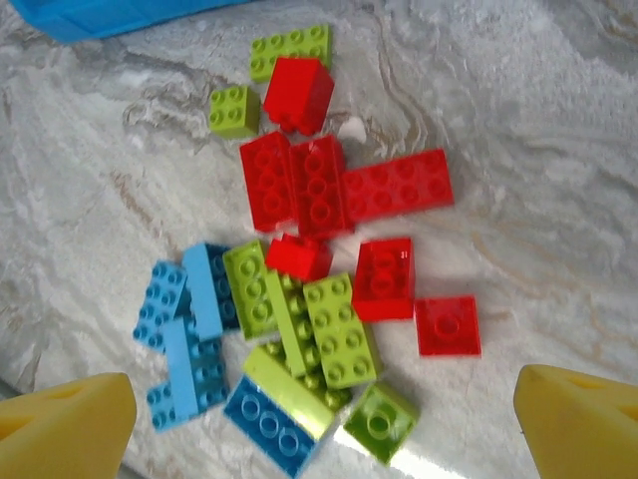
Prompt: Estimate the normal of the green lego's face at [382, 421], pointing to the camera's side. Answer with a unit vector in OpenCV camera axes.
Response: (-0.32, -0.21, -0.92)

